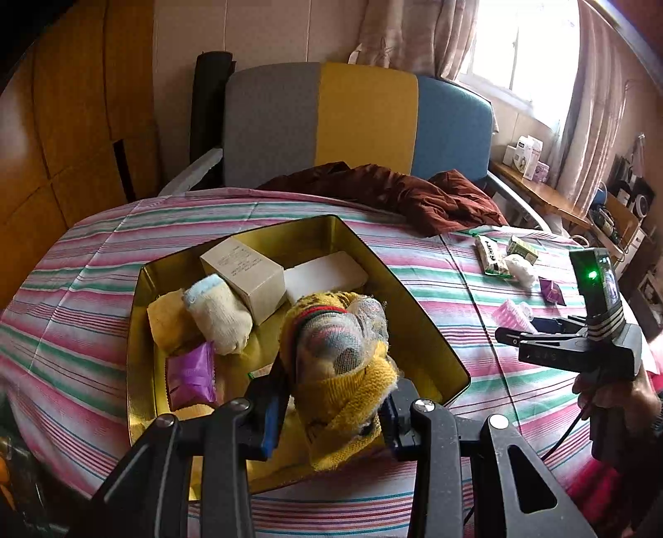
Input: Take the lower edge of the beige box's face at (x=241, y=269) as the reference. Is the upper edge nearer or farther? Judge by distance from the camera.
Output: farther
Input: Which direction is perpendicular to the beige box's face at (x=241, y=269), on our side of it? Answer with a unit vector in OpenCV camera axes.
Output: (0.04, -0.74, -0.67)
